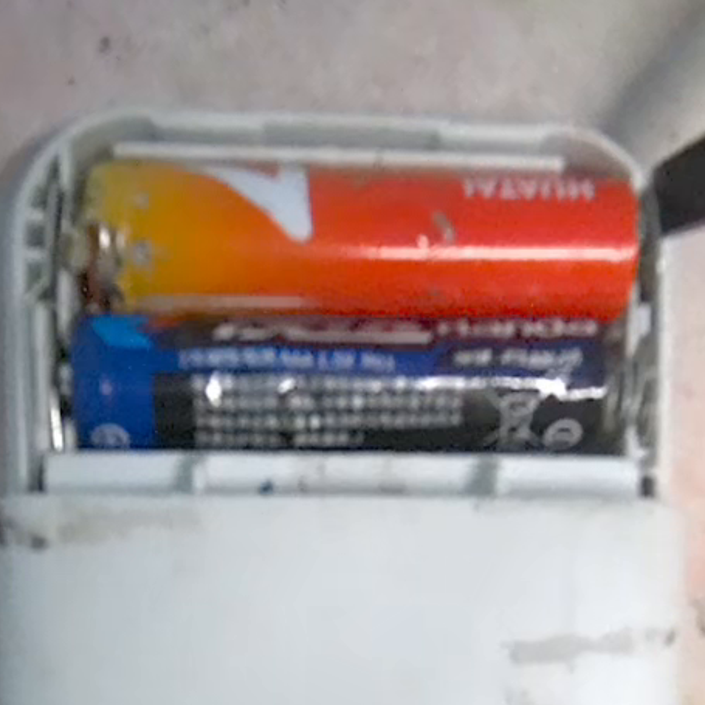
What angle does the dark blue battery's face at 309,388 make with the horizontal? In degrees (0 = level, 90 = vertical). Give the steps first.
Normal (right, down, forward): (0.12, 0.17, -0.98)
Up: (0.05, -0.25, -0.97)
Result: 24°

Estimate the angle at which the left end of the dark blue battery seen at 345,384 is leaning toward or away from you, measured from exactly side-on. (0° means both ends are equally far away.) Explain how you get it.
Ends: left 70,401; right 624,369
Axis, right to left (right, down, forward): (-0.99, 0.04, -0.14)
Result: toward by 8°

